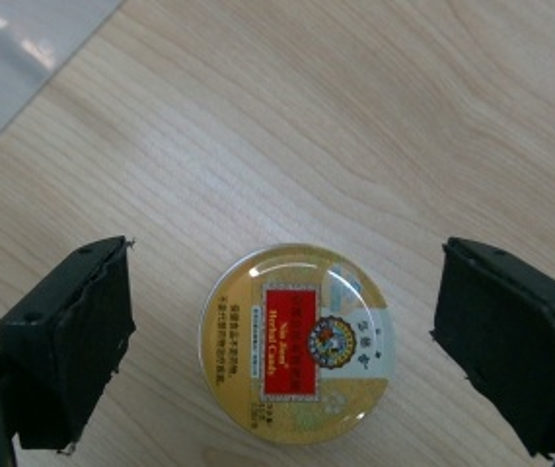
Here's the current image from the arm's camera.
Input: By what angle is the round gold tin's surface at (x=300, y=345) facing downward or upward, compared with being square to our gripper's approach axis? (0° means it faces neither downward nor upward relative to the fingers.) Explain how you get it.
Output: Normal (right, down, forward): (0.14, -0.14, -0.98)
Fingers: (-0.07, -0.31, 0.95)
Result: up by 26 degrees
